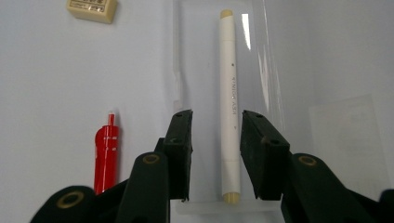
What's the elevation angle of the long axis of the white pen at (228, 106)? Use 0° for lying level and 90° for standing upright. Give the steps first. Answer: Ends: upper (225, 9); lower (231, 202)
Axis, lower to upper (right, down, forward): x=0.00, y=-0.99, z=0.17
Up: x=0.03, y=-0.18, z=-0.98
Result: 1 degree
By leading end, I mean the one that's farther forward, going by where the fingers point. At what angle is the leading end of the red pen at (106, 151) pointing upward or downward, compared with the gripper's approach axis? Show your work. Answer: Ends: upper (110, 112); lower (102, 193)
Axis, lower to upper (right, down, forward): x=0.03, y=-0.99, z=0.17
Fingers: x=-0.01, y=-0.31, z=0.95
Result: 62 degrees up
